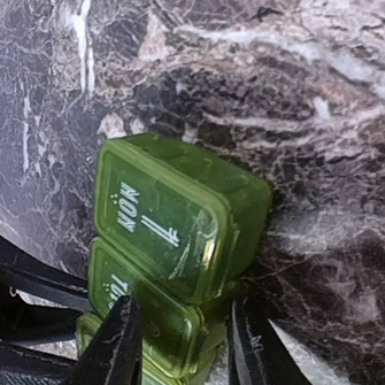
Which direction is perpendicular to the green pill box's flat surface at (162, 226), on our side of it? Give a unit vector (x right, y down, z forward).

[-0.64, 0.22, -0.74]

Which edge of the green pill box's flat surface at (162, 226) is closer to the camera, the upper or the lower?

the upper edge

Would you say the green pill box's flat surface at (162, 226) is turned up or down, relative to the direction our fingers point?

up

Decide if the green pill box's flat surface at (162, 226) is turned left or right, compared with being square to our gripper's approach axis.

left

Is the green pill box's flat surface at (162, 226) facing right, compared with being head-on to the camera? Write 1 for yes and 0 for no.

0

